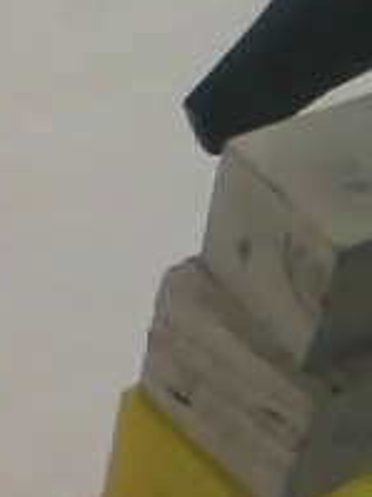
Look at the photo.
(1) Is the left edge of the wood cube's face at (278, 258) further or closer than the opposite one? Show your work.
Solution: Normal (right, down, forward): x=-0.81, y=0.38, z=-0.45
Result: further
